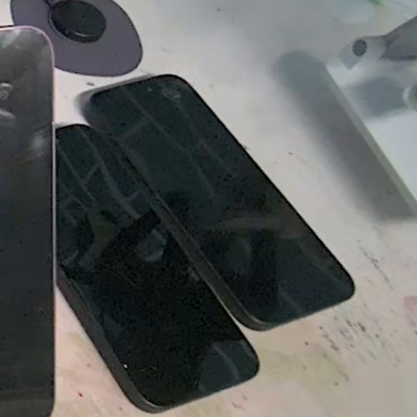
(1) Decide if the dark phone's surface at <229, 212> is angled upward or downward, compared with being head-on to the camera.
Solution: up
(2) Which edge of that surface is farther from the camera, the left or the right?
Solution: right
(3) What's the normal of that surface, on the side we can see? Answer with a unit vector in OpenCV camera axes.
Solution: [0.56, -0.53, -0.64]
